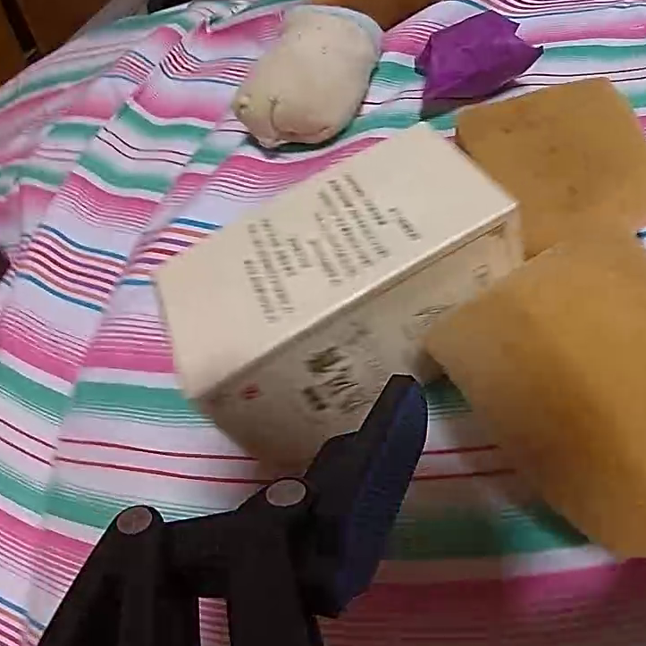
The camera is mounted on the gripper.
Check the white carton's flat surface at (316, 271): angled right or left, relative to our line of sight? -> Left.
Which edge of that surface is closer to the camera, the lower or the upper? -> Lower.
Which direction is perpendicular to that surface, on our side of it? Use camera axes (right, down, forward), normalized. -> x=-0.34, y=-0.53, z=-0.77
